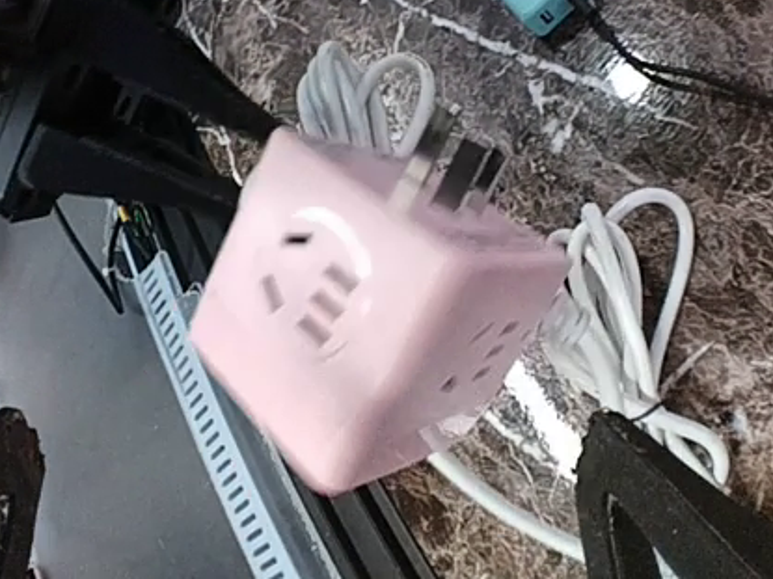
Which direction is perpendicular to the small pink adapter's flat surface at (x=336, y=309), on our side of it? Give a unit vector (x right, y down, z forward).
(-0.58, 0.02, -0.81)
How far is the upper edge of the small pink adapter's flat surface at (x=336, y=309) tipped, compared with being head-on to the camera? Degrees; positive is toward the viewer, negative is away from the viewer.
3
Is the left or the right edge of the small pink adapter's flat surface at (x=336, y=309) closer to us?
right
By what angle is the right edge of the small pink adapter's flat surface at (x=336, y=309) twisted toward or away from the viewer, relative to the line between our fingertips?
toward by 42°
